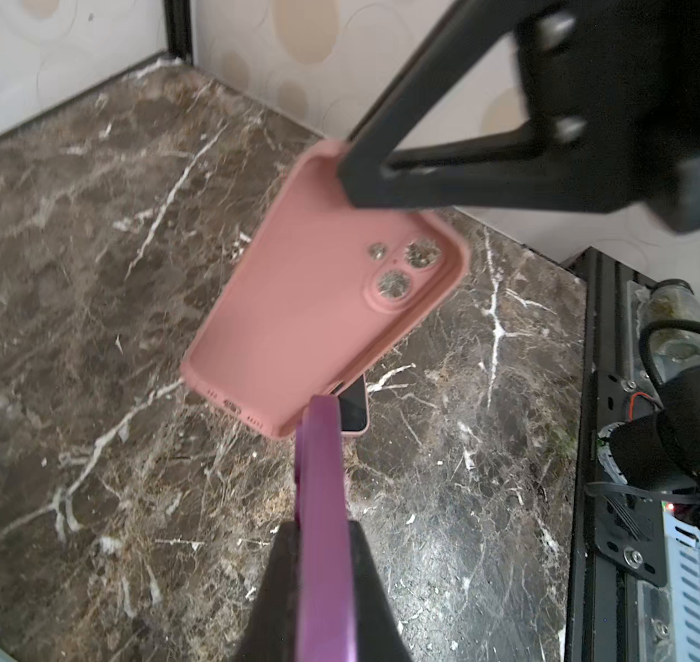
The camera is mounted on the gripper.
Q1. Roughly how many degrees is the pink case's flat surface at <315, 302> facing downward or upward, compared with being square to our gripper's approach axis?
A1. down by 14 degrees

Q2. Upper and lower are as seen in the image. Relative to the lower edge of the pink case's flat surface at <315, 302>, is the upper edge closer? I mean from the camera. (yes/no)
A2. yes

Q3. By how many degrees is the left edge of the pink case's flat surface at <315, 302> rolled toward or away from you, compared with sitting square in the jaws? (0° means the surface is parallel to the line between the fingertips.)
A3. away by 7 degrees

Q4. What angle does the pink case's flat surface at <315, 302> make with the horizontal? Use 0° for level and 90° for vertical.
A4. 74 degrees

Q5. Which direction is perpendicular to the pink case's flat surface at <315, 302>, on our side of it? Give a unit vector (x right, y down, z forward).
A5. (-0.04, 0.64, -0.77)

